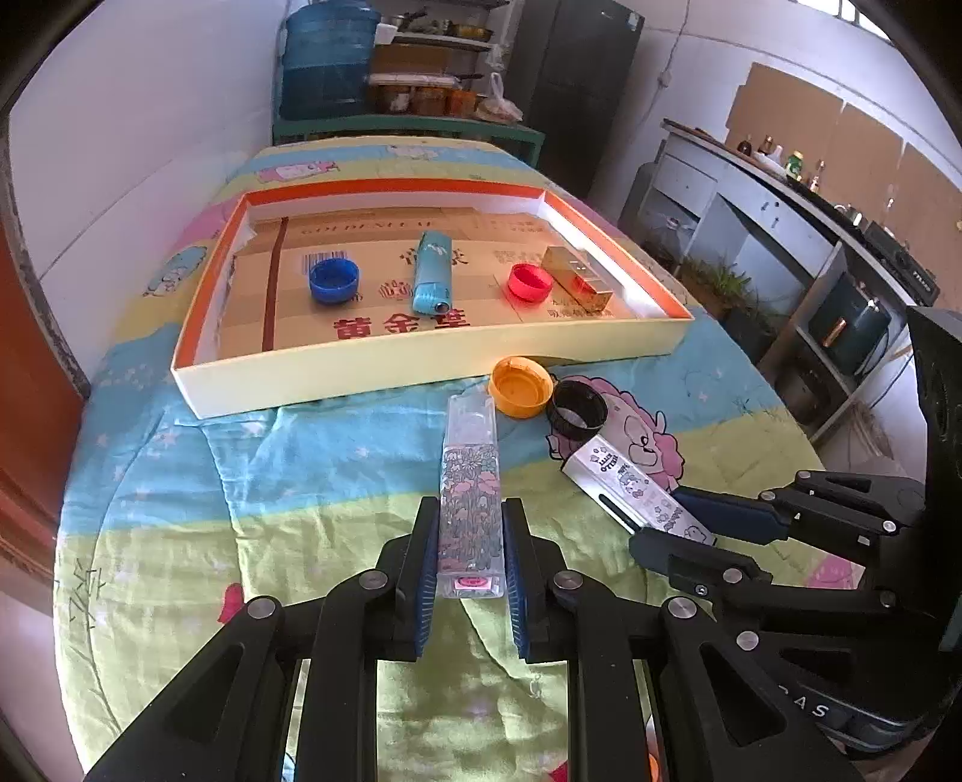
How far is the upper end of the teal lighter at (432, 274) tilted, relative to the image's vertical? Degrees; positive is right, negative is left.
2
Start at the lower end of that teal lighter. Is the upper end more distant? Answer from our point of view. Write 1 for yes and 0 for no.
1
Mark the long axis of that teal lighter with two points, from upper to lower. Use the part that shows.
(434, 231) and (431, 317)
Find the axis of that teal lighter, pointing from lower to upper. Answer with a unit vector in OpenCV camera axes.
(-0.08, -0.81, 0.58)
